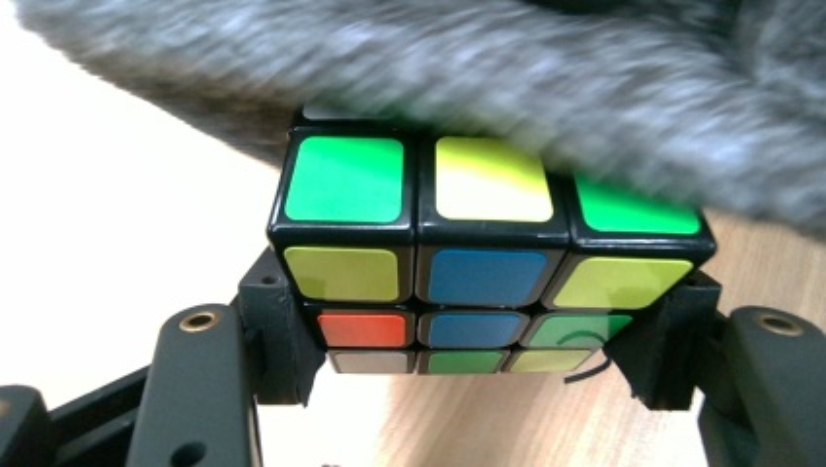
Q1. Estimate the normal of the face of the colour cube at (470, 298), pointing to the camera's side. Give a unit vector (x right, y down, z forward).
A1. [-0.01, 0.80, -0.60]

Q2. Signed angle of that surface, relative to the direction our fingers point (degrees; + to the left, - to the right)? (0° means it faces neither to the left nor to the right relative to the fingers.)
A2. 0

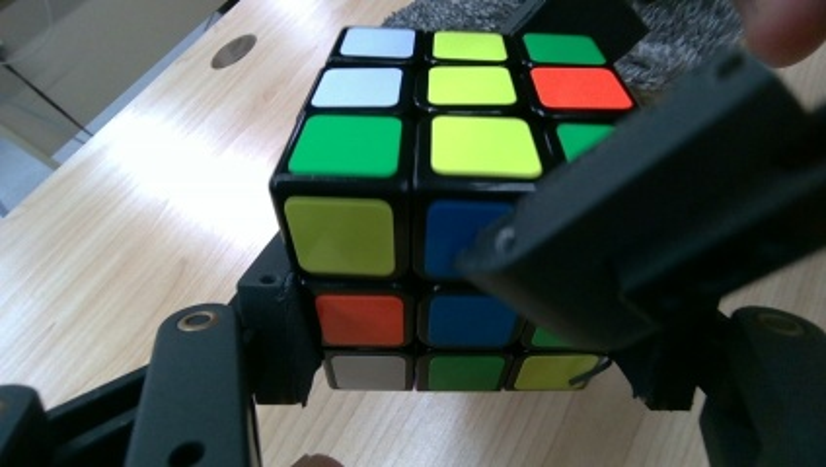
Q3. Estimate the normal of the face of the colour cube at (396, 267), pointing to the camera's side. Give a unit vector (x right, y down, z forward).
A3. [-0.08, 0.70, -0.71]

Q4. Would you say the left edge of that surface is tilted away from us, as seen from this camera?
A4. Yes

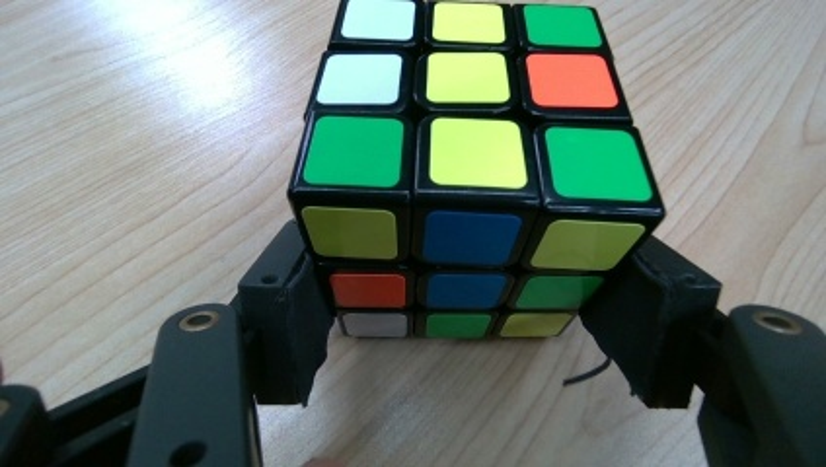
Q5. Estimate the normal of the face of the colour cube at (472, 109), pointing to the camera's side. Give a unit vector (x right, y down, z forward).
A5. [0.03, -0.48, -0.88]

